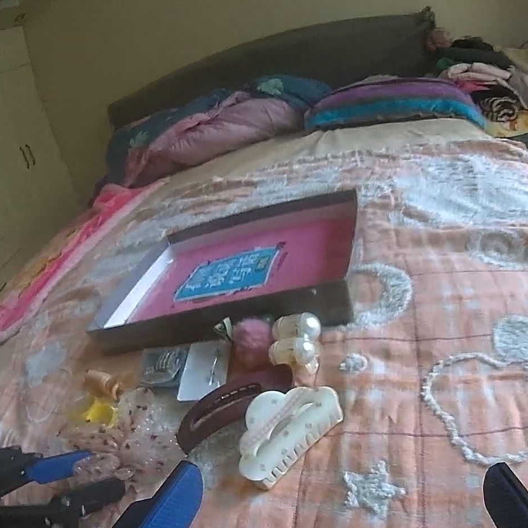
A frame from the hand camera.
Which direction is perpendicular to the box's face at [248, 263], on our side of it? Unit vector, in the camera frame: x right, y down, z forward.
x=-0.33, y=-0.83, z=-0.44

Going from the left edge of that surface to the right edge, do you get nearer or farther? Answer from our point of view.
nearer

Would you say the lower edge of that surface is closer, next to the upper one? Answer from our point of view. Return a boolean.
true

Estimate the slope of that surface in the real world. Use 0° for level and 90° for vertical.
2°

